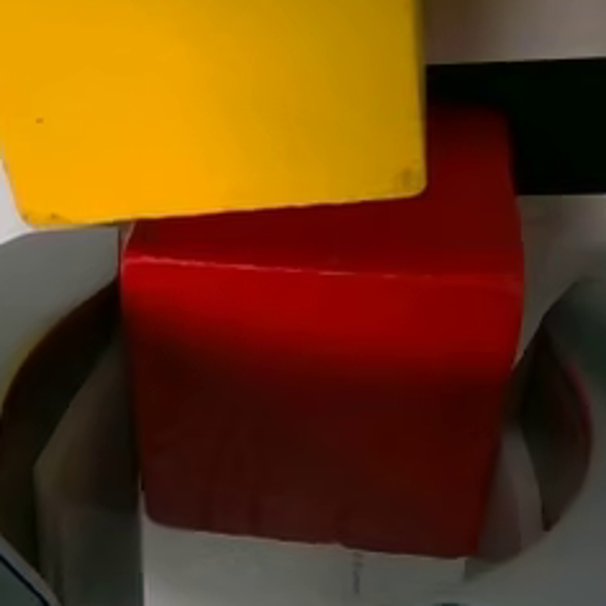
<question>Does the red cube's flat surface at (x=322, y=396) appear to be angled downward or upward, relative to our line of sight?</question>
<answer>Down</answer>
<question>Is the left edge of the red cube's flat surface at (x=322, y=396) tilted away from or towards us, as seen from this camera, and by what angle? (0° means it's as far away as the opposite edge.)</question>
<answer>3° away</answer>
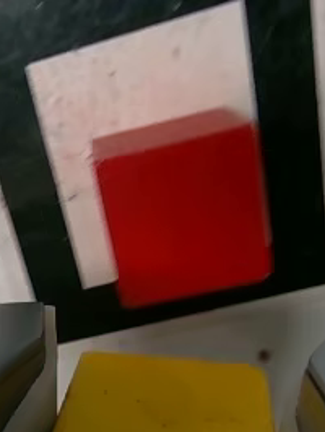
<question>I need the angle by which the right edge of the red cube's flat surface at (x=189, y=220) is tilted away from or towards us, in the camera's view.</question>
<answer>7° away</answer>
